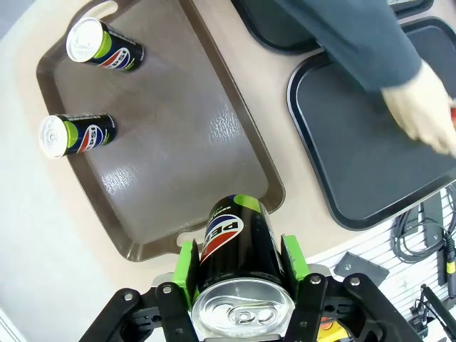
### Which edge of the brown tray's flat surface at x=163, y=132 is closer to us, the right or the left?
right

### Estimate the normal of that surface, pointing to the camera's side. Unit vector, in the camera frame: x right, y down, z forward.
x=-0.11, y=0.25, z=-0.96

